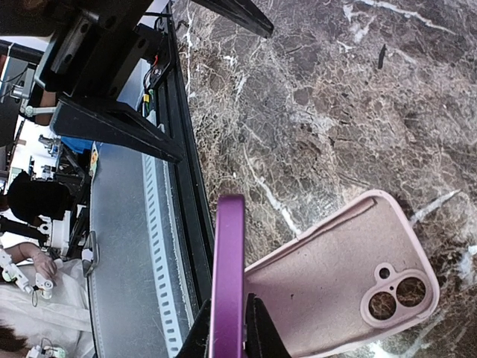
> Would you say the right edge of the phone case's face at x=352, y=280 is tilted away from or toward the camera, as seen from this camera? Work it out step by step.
Normal (right, down, forward): (-0.72, -0.19, -0.67)
Result: Toward the camera
